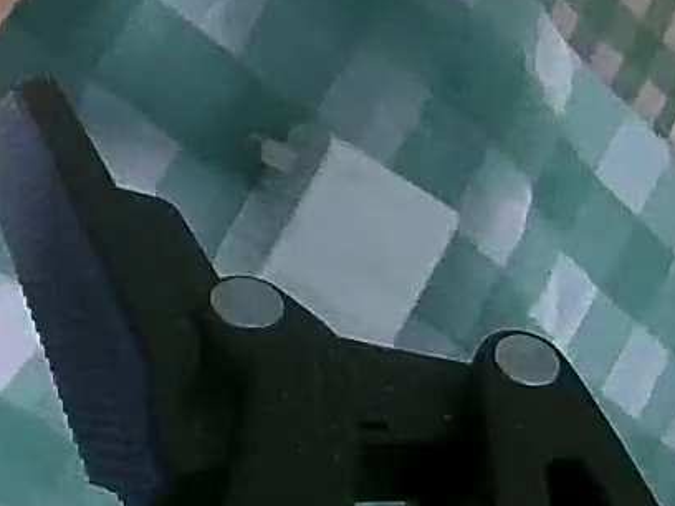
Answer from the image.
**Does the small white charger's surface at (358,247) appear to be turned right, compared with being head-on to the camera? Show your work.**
Normal (right, down, forward): (0.50, 0.26, -0.83)
Result: Yes.

